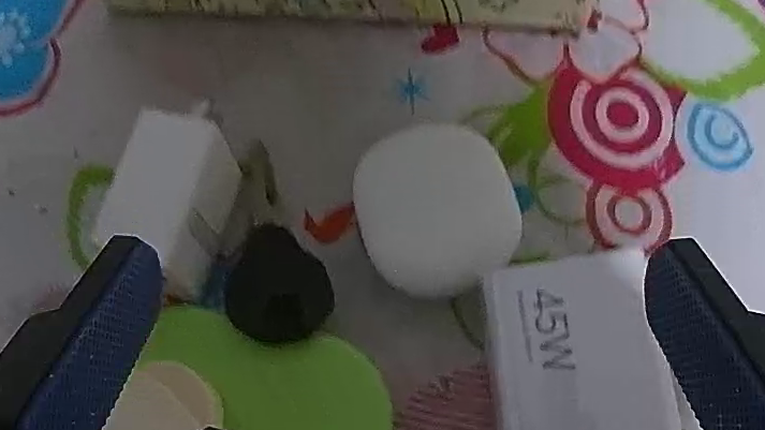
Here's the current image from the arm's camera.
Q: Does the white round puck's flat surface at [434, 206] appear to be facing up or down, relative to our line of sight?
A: Up
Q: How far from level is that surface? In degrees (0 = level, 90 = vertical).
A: 3 degrees
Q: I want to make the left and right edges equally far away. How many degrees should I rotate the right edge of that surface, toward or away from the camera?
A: Turn it away from the camera by 2 degrees
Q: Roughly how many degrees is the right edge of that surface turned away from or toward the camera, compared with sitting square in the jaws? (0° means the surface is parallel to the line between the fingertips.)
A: Toward by 5 degrees
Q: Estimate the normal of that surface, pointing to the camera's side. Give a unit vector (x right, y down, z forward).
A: x=-0.10, y=-0.36, z=-0.93
